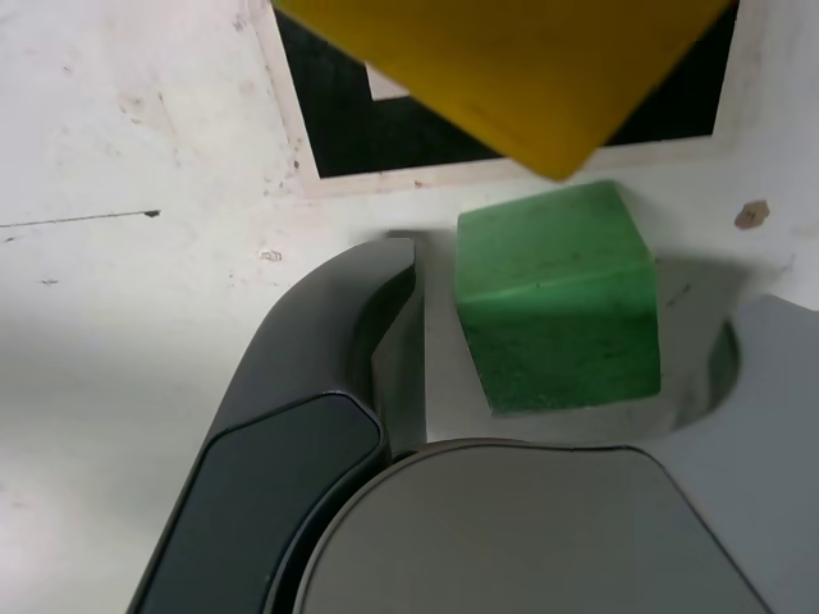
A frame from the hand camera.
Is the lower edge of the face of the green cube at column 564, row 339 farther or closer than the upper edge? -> Farther
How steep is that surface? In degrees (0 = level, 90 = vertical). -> 3 degrees
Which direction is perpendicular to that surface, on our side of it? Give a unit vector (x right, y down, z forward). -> [-0.08, 0.58, -0.81]
